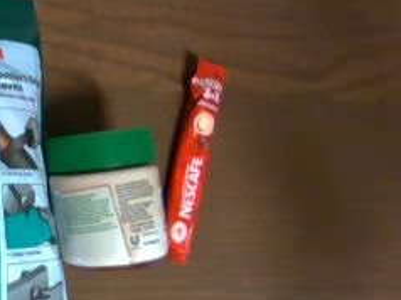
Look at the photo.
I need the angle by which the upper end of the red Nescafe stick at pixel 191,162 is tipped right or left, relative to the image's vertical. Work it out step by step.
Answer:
Ends: upper 209,60; lower 172,262
Result: Right by 10 degrees
